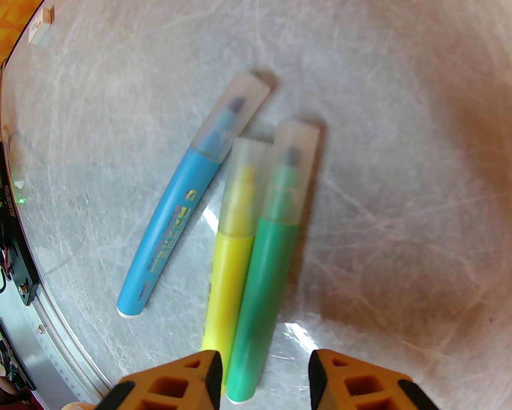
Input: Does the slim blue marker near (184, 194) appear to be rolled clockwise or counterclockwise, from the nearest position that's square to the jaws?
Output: Clockwise
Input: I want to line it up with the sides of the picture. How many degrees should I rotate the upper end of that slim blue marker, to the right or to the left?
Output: Turn it to the left by 29 deg
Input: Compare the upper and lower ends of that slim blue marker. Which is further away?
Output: The lower end
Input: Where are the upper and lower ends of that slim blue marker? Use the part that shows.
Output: (257, 77) and (125, 318)
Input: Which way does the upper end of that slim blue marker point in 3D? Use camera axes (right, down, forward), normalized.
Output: x=0.53, y=-0.83, z=-0.17
